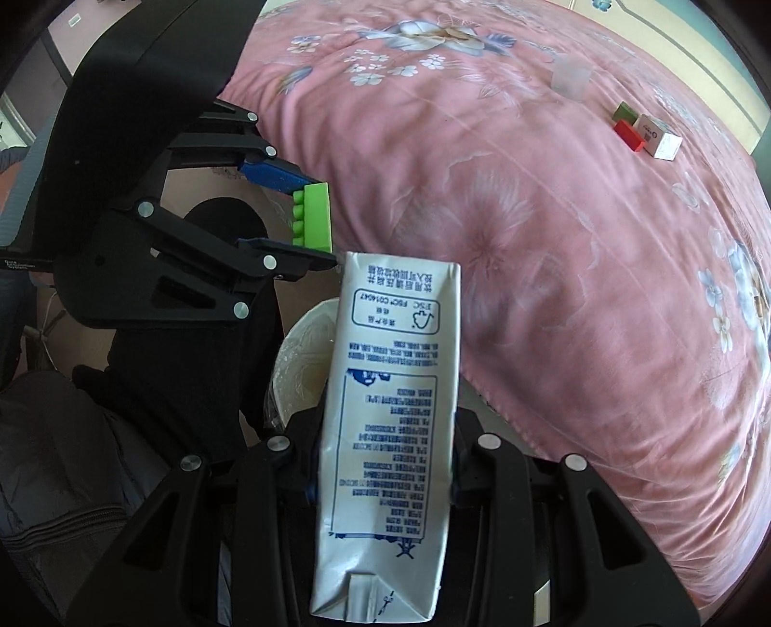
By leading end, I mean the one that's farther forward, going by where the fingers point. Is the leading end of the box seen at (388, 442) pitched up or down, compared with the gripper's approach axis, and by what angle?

55 deg up

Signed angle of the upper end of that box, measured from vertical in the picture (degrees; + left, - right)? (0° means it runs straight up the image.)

-6

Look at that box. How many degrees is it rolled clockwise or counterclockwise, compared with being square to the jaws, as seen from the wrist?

7 deg clockwise

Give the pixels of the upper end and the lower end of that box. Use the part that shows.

(405, 255) and (367, 623)

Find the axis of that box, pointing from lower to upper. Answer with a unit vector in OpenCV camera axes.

(0.10, -0.93, 0.35)

